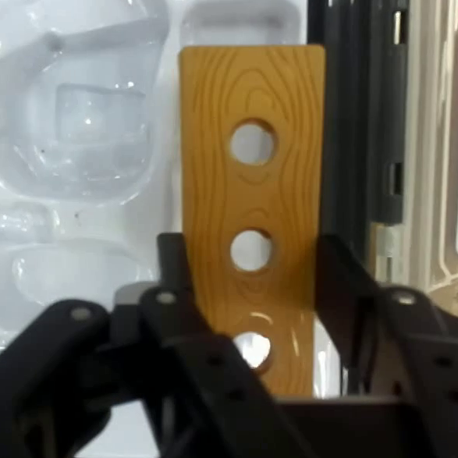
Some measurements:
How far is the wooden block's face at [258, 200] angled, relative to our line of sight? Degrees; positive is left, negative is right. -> -10
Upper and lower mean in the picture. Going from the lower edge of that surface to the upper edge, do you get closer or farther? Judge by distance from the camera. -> closer
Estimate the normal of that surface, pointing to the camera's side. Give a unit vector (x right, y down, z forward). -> x=0.12, y=0.21, z=-0.97
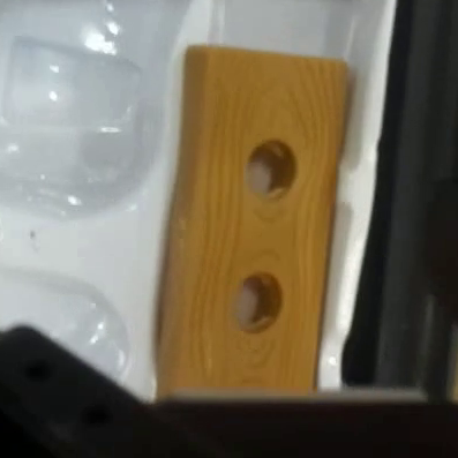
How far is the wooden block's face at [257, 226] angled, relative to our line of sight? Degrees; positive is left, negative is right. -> -18
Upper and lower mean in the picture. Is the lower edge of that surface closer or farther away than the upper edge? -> farther away
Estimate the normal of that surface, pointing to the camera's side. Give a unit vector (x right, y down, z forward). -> x=0.27, y=0.20, z=-0.94
